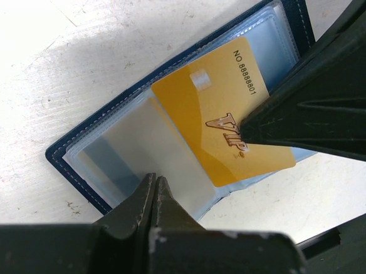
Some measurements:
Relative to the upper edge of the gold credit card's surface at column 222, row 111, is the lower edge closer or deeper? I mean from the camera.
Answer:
deeper
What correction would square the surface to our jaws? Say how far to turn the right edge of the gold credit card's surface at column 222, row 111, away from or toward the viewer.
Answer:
turn it 10° away from the viewer
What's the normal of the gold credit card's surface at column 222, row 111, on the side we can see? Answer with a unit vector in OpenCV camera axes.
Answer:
x=-0.13, y=0.50, z=-0.85
